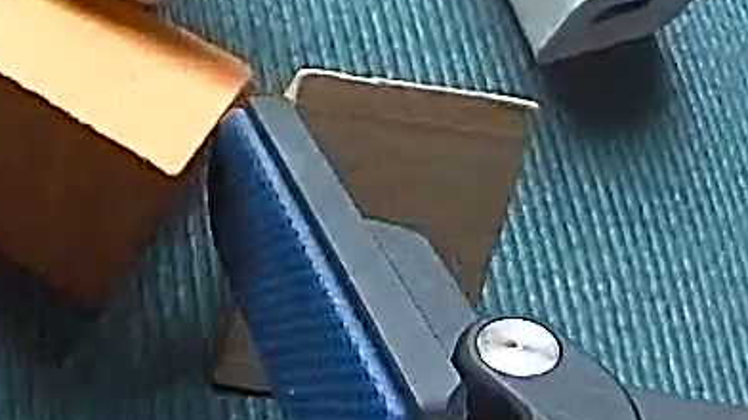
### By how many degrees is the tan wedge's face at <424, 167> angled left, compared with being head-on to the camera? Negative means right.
-13

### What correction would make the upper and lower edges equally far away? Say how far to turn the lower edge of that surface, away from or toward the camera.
turn it 3 deg toward the camera

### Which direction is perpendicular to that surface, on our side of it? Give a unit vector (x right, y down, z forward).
x=0.19, y=0.08, z=-0.98

